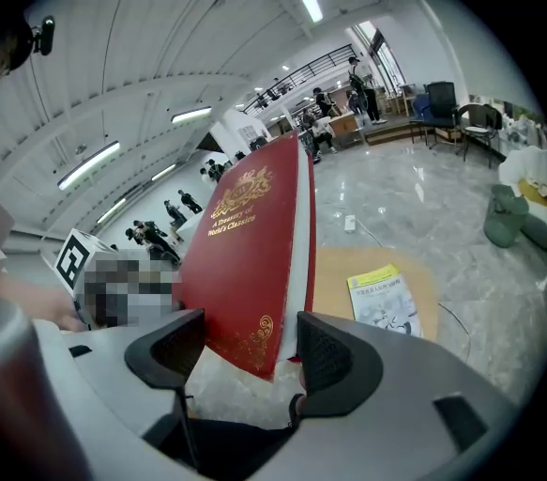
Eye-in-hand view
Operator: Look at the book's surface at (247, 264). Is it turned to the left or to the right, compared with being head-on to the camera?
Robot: Left
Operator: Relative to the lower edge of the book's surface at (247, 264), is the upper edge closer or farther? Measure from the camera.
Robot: Farther
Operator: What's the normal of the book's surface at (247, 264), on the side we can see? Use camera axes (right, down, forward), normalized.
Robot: (-0.47, -0.45, -0.76)
